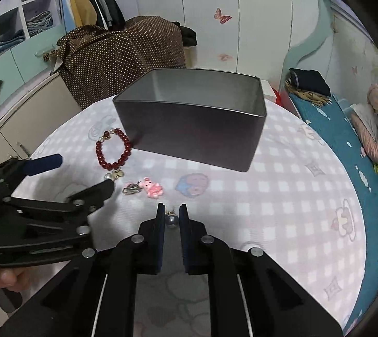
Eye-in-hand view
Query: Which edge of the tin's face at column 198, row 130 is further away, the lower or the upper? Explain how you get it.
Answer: Normal (right, down, forward): [-0.31, 0.77, -0.56]
Result: lower
